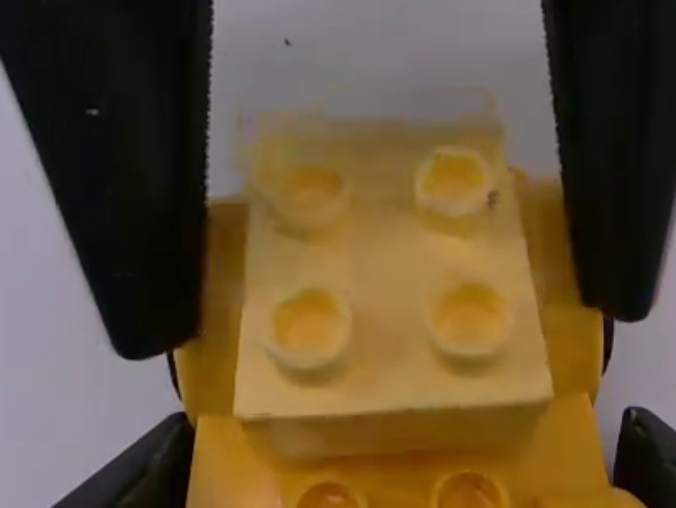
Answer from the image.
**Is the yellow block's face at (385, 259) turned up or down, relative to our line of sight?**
up

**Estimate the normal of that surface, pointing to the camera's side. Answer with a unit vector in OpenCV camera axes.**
(-0.10, -0.46, -0.88)

